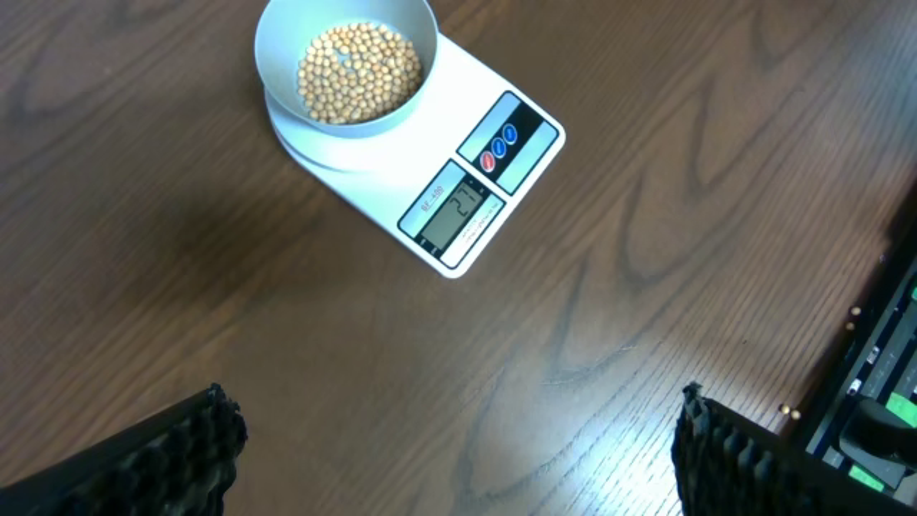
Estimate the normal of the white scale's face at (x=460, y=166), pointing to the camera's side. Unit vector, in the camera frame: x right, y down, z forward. x=0.11, y=-0.12, z=-0.99
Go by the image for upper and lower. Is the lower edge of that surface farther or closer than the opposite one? Closer
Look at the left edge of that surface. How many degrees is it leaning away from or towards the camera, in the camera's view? Towards by 7 degrees
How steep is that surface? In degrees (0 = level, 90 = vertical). 6 degrees
